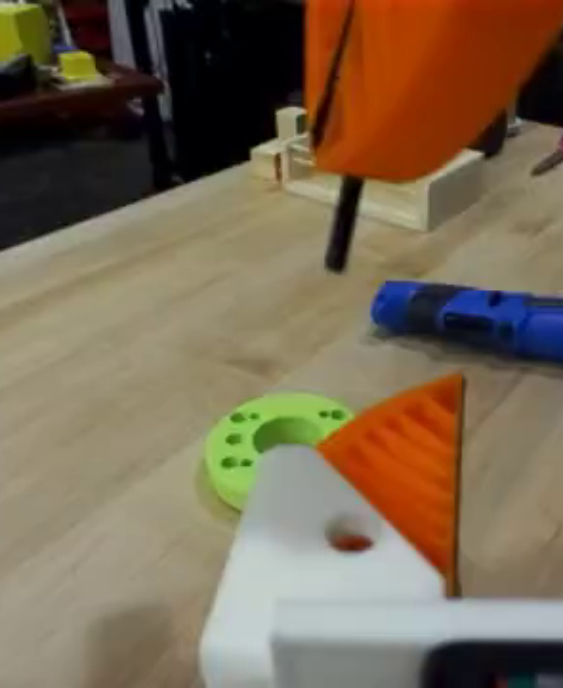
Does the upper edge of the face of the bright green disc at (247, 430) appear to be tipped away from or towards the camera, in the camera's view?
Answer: Away from the camera.
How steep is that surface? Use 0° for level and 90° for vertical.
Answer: 0 degrees.
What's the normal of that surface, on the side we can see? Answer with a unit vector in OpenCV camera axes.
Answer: (-0.06, -0.83, -0.55)
